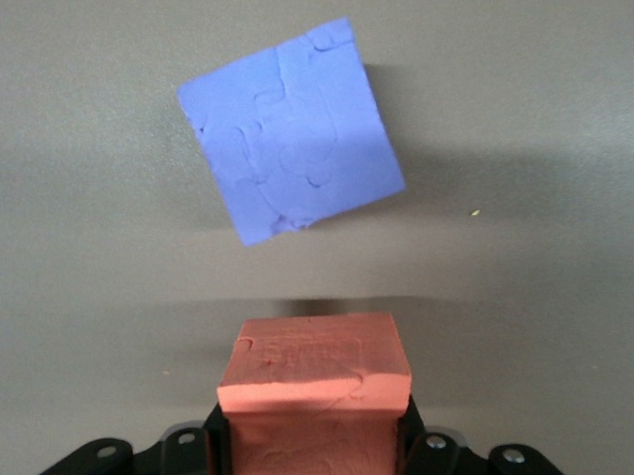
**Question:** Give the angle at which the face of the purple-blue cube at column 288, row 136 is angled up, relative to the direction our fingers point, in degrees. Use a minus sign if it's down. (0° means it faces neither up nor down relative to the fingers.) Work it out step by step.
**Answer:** Normal (right, down, forward): (-0.04, 0.16, -0.99)
Fingers: (0.07, -0.03, 1.00)
Result: -7

